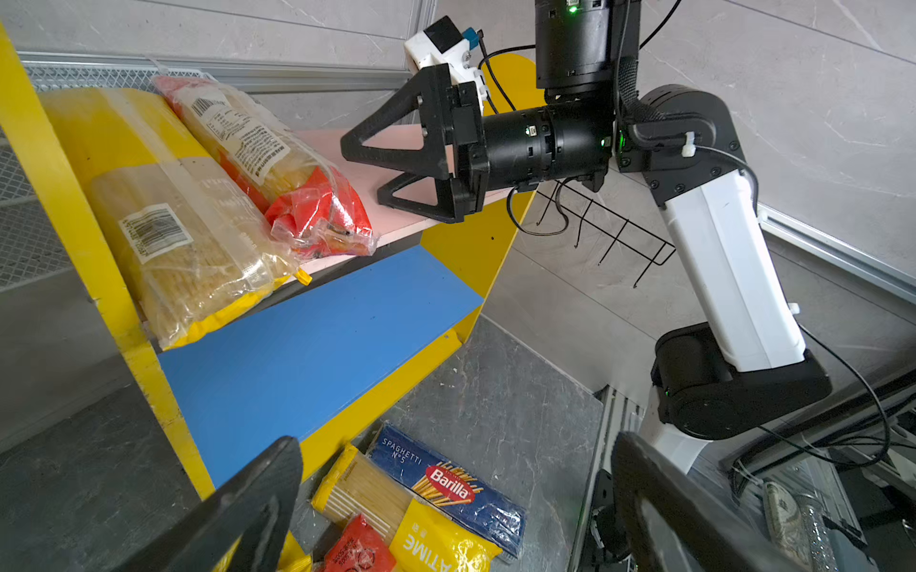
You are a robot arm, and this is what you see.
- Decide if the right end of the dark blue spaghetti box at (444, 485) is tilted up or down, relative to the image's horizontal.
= down
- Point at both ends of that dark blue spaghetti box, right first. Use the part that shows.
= (524, 537) and (374, 438)
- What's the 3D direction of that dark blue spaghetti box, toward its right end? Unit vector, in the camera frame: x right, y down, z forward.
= (0.88, 0.46, -0.12)
